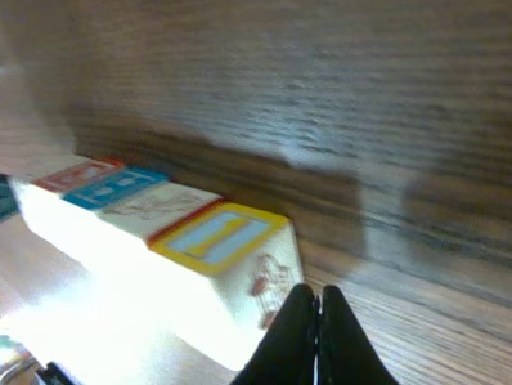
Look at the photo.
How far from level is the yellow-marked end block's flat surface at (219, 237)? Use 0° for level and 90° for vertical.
88°
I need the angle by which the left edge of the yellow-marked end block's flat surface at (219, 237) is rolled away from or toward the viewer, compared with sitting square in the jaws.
away by 5°
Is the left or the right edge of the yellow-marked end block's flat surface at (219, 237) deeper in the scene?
left
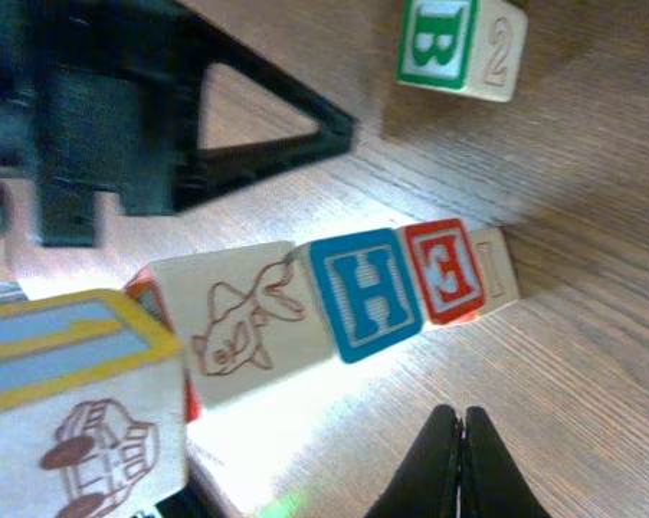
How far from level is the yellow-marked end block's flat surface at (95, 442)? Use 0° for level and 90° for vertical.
86°
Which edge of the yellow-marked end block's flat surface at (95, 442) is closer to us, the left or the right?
left
